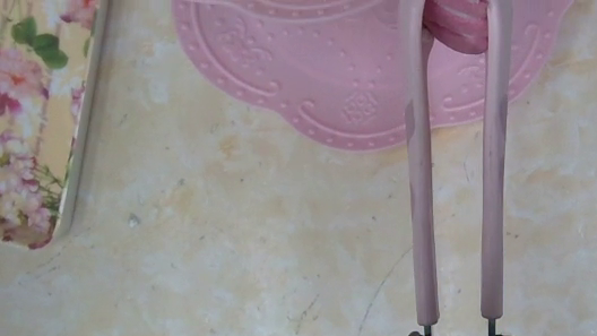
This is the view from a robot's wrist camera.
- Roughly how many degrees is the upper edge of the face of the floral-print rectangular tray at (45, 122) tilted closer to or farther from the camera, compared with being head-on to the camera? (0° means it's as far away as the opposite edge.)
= 4 degrees farther
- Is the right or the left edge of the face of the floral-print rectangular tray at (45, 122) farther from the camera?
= left
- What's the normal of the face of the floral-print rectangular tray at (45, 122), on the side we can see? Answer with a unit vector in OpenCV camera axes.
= x=-0.38, y=-0.03, z=-0.92
